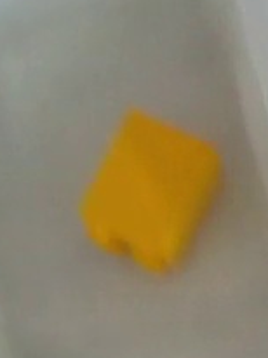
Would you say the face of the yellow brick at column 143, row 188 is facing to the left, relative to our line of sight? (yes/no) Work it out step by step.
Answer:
Normal (right, down, forward): (-0.18, -0.22, -0.96)
Result: yes
